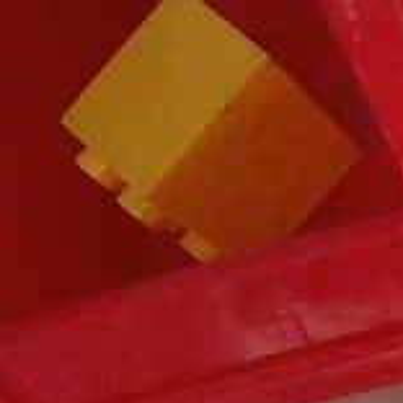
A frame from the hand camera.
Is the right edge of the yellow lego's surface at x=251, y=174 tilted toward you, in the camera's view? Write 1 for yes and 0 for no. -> 0
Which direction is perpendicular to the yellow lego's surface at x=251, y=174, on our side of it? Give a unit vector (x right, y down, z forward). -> (0.42, 0.43, -0.80)
